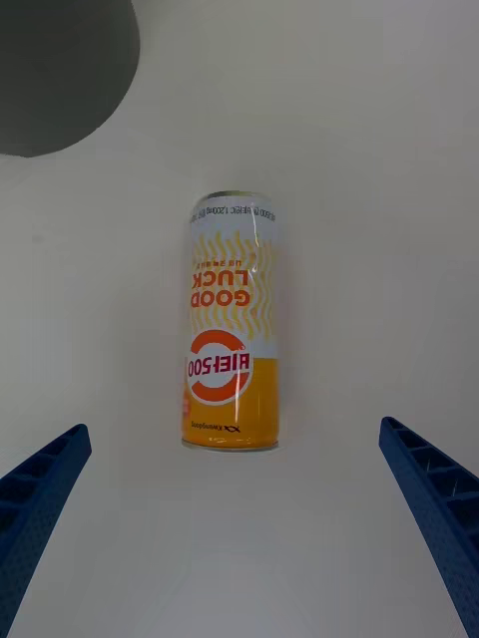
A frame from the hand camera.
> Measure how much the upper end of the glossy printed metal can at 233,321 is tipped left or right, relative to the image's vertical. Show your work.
Ends: upper 238,191; lower 228,450
Result: 2° right
